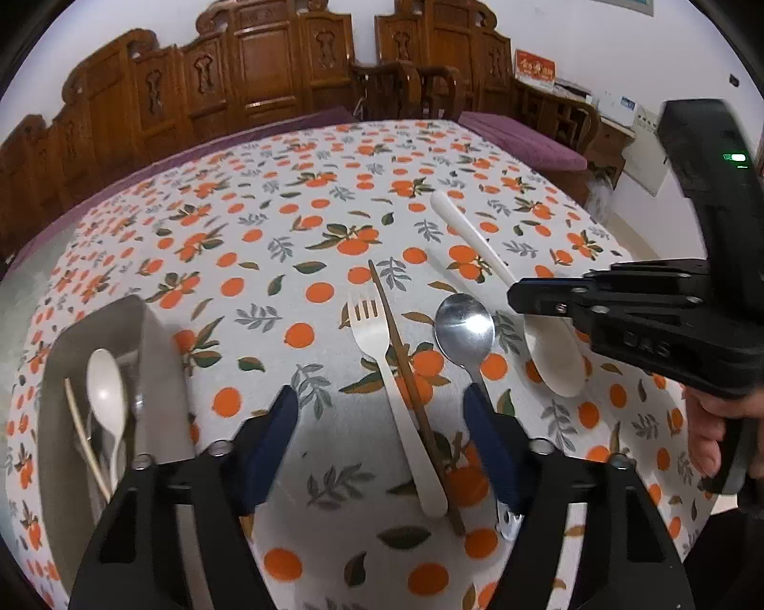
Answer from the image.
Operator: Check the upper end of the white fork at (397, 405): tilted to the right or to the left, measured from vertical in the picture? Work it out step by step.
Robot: Ends: upper (355, 291); lower (439, 517)
Result: Left
